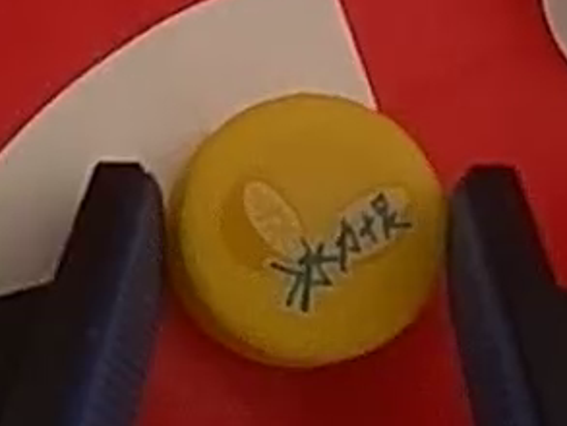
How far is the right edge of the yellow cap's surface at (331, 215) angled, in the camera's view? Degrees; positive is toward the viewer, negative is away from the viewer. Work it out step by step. Normal (right, down, forward): (0.23, -0.17, -0.96)
Result: -16
